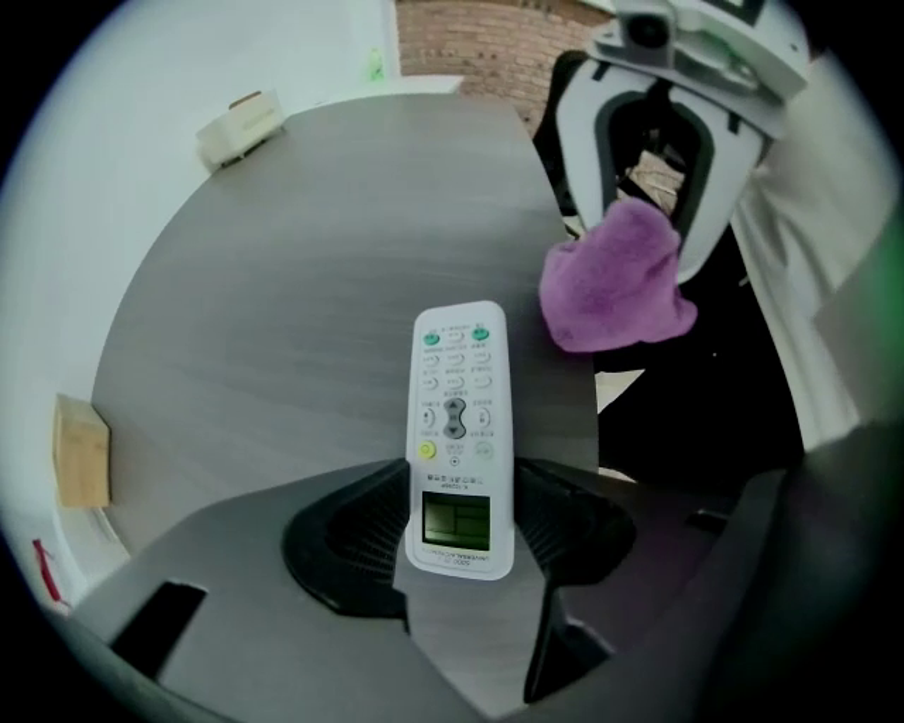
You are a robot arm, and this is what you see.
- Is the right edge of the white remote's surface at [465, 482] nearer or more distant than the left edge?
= nearer
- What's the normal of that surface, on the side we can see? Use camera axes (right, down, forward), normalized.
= (-0.28, -0.30, -0.91)
